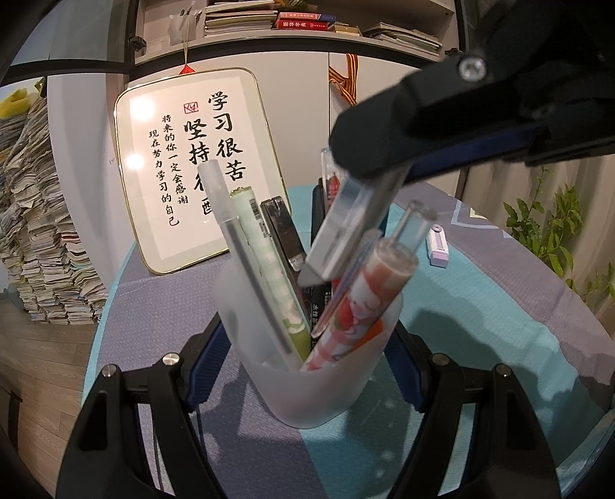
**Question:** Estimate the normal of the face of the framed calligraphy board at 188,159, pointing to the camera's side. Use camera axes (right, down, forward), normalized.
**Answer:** (0.49, 0.08, -0.87)

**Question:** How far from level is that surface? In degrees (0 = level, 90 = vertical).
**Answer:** 64 degrees

